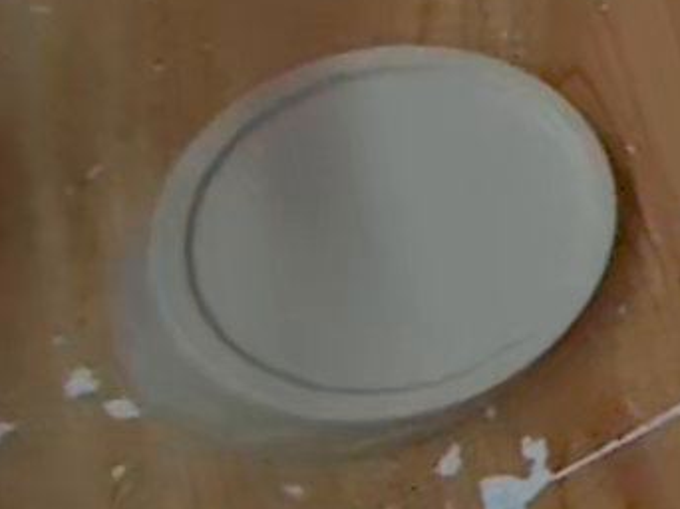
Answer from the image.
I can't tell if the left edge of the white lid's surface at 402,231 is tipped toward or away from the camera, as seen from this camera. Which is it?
toward the camera

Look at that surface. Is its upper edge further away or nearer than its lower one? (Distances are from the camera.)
further away

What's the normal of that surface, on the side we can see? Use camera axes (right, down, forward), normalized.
(0.24, -0.31, -0.92)

